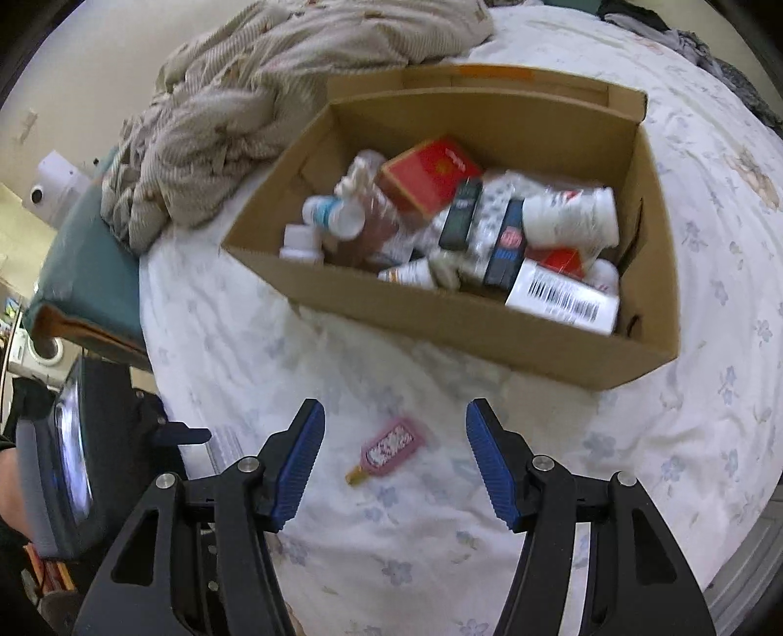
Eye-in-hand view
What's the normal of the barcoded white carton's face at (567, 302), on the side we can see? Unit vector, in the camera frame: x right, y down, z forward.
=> x=-0.31, y=-0.35, z=-0.88
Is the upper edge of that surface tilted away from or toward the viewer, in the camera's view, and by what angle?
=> away from the viewer by 24°
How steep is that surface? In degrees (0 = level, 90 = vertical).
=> 2°
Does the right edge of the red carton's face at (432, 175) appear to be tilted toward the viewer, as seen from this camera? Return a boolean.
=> false
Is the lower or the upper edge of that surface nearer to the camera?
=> the lower edge
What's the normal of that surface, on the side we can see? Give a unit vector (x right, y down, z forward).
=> x=0.34, y=-0.10, z=-0.93
